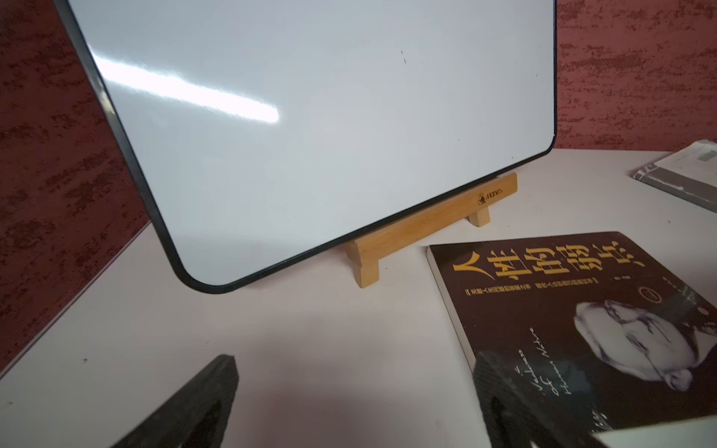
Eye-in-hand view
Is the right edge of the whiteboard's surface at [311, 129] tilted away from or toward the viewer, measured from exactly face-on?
away
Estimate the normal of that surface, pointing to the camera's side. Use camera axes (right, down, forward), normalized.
(0.47, 0.16, -0.87)
